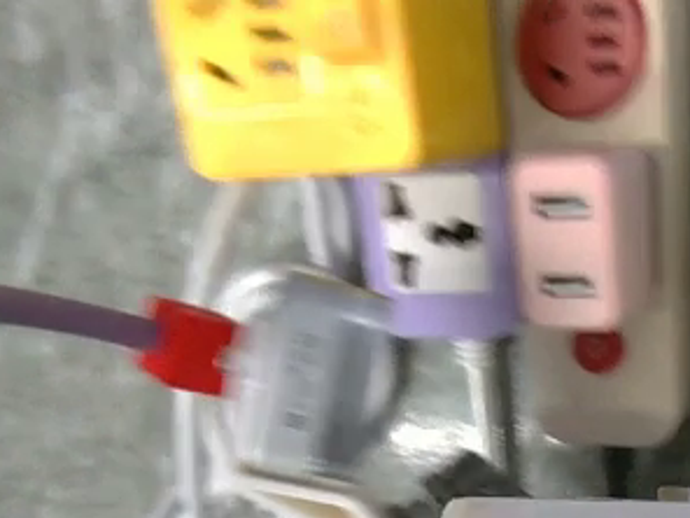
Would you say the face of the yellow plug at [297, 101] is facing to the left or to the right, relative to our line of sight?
Left
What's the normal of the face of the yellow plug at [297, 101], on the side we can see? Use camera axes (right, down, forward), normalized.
x=-0.44, y=0.15, z=-0.88
